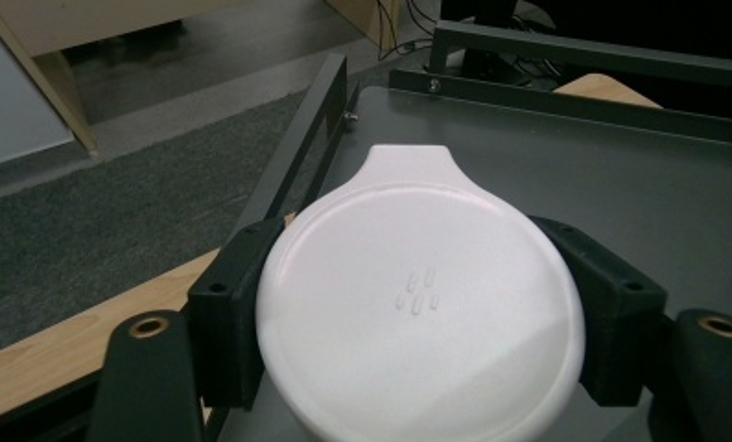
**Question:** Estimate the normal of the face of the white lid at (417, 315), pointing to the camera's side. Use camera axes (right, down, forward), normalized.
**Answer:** x=-0.02, y=-0.54, z=-0.84

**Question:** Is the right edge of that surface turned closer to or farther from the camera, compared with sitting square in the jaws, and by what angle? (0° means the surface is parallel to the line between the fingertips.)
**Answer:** closer by 1 degree

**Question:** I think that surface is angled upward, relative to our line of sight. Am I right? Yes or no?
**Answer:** yes

